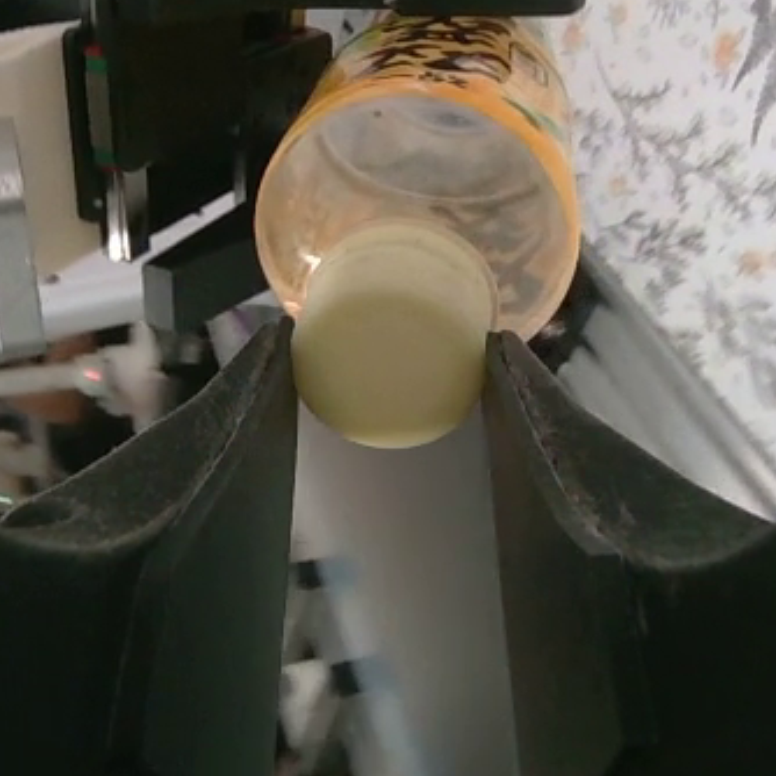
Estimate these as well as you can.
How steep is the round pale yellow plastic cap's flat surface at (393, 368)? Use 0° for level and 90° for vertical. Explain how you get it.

Normal (right, down, forward): x=-0.04, y=0.40, z=-0.91
Up: x=-0.91, y=0.09, z=-0.41
Result: 63 degrees.

